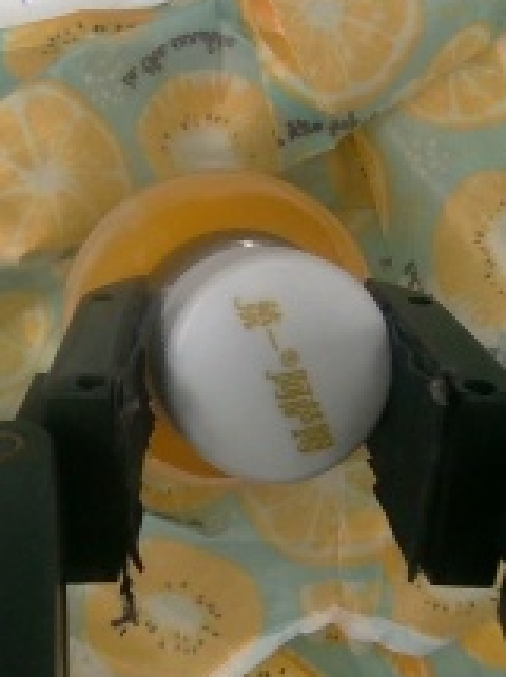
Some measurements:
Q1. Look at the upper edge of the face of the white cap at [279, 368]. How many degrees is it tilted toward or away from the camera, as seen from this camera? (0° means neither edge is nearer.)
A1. 4° toward

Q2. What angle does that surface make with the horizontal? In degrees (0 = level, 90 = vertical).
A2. 6°

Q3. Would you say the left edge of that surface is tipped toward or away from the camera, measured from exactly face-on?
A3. toward

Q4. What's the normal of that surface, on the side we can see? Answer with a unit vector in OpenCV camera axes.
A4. [0.17, 0.03, -0.98]

